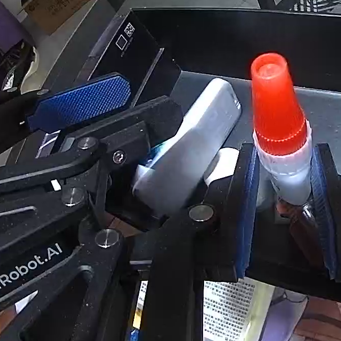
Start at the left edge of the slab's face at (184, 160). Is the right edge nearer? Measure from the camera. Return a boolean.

False

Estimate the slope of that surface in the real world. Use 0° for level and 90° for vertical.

78°.

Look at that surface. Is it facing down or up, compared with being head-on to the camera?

Down.

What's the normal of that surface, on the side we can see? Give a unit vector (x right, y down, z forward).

(0.60, 0.28, -0.75)

